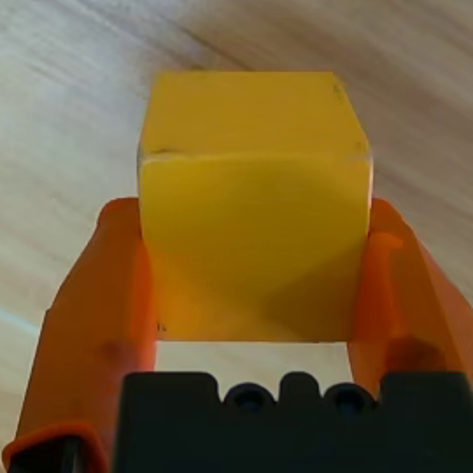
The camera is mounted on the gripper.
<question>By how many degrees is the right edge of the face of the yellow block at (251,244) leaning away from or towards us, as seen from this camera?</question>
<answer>2 degrees away</answer>
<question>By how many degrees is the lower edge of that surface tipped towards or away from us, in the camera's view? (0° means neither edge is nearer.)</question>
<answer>33 degrees away</answer>
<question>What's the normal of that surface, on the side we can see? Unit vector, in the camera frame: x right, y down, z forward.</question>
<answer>[0.01, 0.54, -0.84]</answer>
